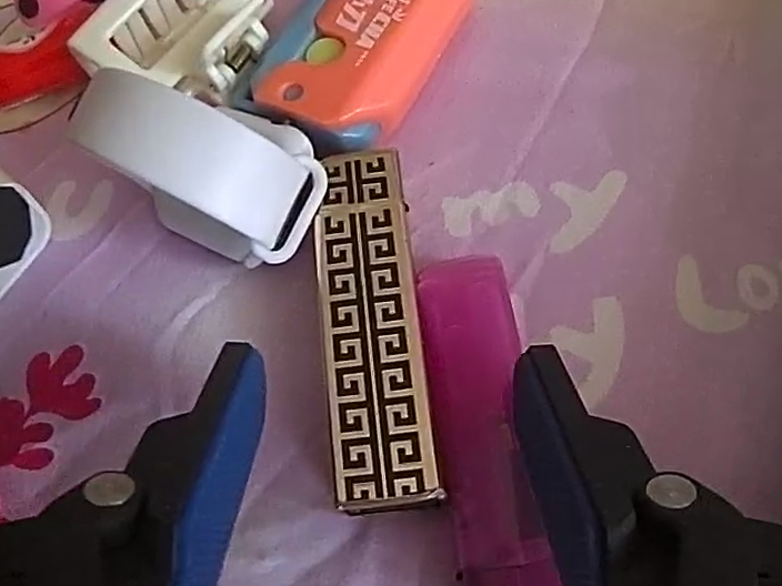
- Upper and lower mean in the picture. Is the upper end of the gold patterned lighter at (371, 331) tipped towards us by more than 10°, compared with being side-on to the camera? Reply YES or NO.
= NO
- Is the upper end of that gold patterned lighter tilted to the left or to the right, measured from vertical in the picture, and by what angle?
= Left by 4°
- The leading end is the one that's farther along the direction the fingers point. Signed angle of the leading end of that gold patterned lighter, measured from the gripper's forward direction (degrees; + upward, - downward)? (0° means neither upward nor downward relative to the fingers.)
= 42
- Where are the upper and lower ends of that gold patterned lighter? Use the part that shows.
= (359, 151) and (384, 511)
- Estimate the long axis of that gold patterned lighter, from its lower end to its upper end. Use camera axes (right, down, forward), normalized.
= (-0.08, -0.91, 0.41)
